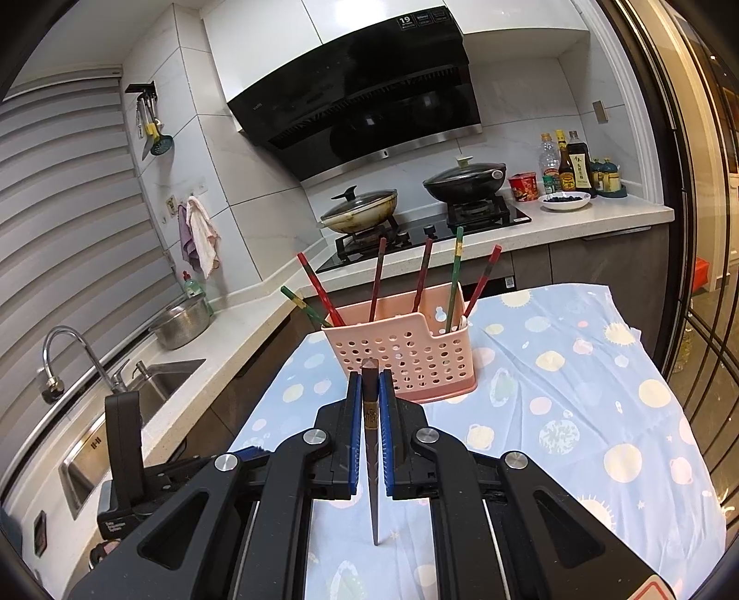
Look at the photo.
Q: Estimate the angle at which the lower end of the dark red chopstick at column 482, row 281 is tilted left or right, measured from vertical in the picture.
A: left by 26 degrees
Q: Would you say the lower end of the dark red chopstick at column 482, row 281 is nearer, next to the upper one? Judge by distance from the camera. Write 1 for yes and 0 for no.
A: 0
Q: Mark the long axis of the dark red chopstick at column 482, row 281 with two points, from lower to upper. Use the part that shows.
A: column 464, row 317 and column 499, row 245
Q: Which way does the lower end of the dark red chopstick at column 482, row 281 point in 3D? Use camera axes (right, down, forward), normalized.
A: (-0.16, 0.74, 0.65)
